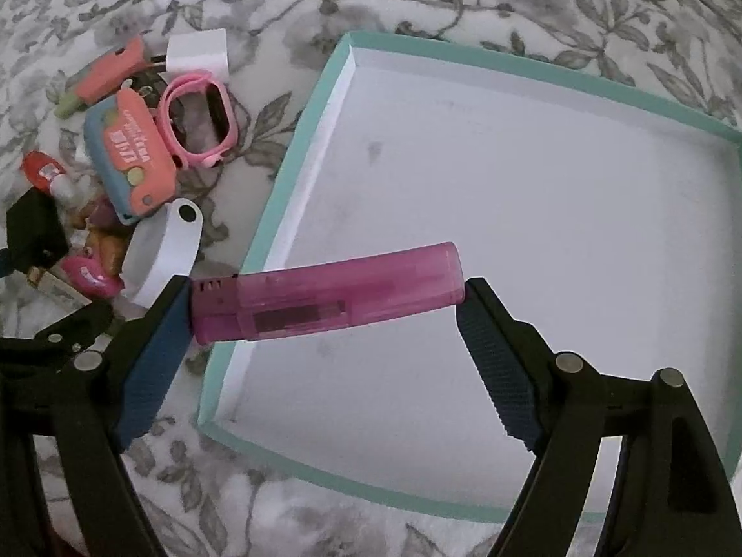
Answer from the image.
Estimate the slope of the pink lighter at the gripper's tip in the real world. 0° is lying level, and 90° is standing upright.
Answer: 11°.
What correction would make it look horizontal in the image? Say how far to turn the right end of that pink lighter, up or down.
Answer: Turn it 10° down.
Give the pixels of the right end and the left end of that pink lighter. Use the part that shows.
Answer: <462, 269> and <191, 316>
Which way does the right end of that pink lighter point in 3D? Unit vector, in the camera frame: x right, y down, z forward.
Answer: [0.97, -0.19, 0.16]
